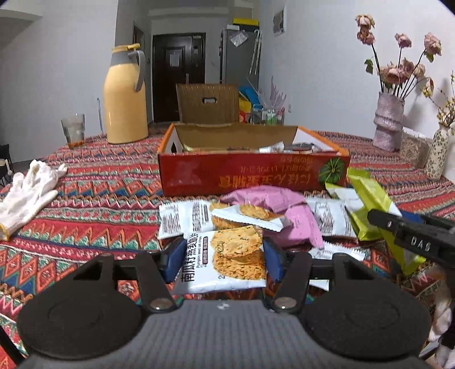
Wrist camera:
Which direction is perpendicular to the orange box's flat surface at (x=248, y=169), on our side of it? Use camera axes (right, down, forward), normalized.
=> [0.14, 0.49, -0.86]
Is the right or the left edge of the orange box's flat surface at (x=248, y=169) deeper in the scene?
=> right
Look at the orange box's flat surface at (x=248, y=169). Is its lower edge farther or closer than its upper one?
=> farther
